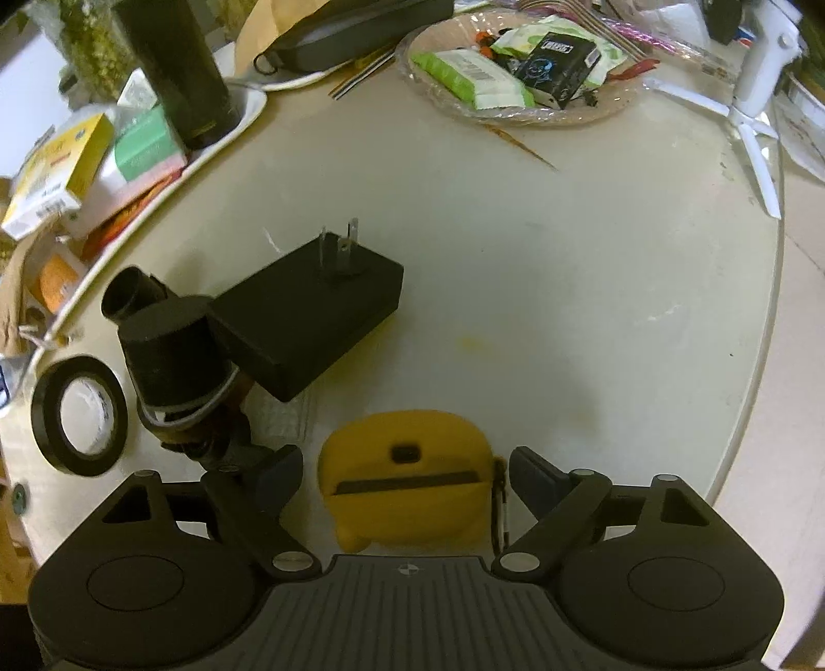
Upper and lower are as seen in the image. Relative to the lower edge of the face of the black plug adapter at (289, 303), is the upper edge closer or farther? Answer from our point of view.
Farther
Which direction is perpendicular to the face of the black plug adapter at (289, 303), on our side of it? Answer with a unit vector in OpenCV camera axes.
(0.17, -0.61, -0.77)
